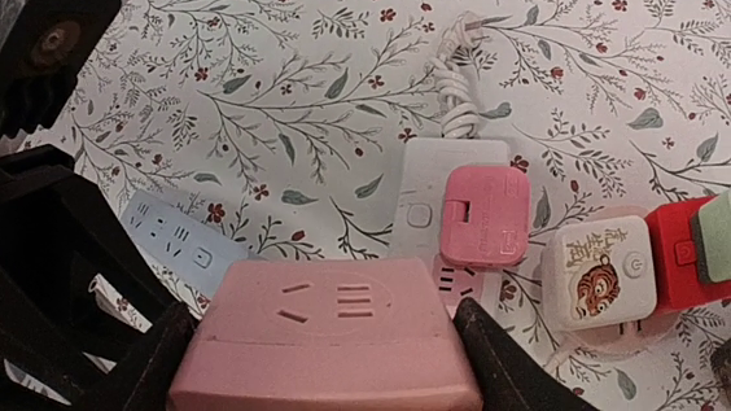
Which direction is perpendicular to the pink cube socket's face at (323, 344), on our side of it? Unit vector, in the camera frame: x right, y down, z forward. [0.00, -0.94, -0.33]
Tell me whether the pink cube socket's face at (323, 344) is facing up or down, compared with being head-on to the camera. Up.
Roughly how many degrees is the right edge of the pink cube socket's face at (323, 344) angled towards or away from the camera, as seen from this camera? 2° towards.
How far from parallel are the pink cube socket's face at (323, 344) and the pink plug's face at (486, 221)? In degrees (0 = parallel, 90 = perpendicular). 53°.
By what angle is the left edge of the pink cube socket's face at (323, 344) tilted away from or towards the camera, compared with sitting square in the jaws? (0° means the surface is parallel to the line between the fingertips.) 0°.
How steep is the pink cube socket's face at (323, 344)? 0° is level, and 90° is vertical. 54°.
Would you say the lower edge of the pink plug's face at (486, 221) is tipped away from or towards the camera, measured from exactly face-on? Towards.
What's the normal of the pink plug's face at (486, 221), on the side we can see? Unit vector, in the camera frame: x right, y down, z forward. [-0.28, -0.32, -0.90]
